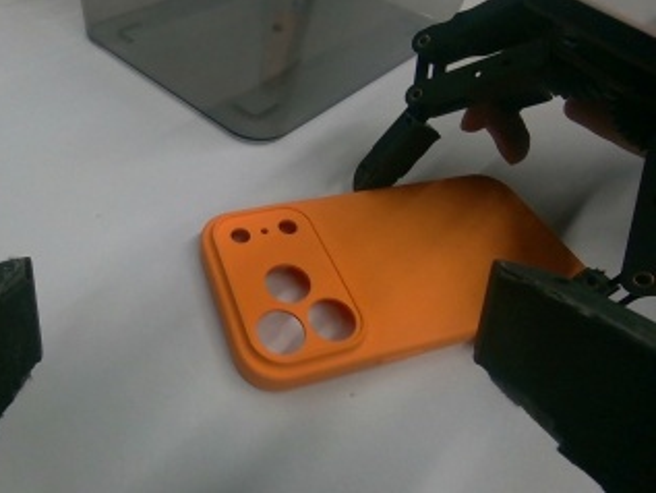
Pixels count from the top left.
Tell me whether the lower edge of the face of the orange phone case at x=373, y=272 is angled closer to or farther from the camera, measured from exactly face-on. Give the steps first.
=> Normal (right, down, forward): x=0.29, y=-0.60, z=-0.74
Result: closer
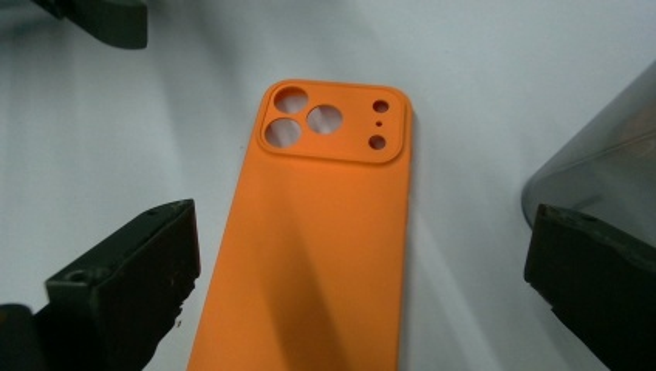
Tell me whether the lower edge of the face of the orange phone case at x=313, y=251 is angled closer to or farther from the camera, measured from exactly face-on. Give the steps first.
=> Normal (right, down, forward): x=-0.07, y=-0.39, z=-0.92
Result: closer
